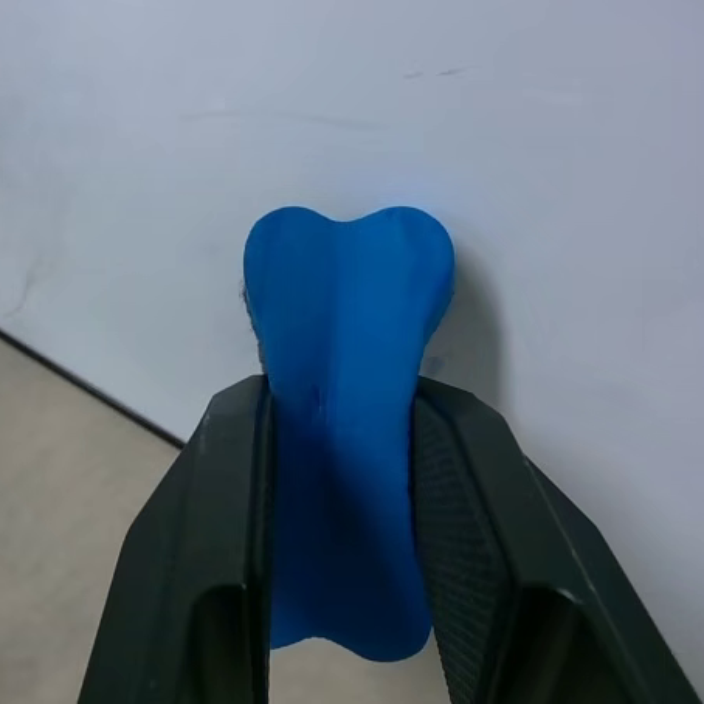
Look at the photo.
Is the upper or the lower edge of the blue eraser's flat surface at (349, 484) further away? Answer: Lower.
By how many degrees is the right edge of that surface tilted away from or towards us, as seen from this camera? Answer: 4 degrees towards.
